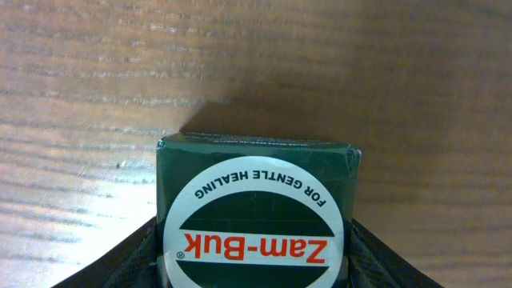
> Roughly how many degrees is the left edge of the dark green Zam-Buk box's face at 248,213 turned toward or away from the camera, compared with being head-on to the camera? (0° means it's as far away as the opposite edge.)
0 degrees
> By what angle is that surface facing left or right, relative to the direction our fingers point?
2 degrees right
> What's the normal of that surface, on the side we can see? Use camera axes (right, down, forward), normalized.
[0.03, 0.06, -1.00]
